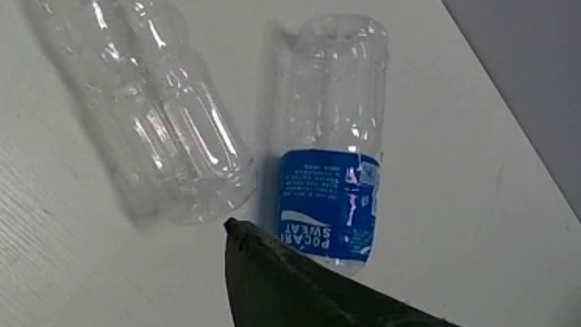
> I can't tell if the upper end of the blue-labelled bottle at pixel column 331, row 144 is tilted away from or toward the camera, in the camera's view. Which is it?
away
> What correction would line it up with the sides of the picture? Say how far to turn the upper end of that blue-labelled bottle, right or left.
turn it left by 4 degrees
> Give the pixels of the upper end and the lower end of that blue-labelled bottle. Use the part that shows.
column 340, row 14 and column 321, row 271
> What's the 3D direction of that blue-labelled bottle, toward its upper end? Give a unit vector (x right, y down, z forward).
x=0.08, y=-0.97, z=0.23
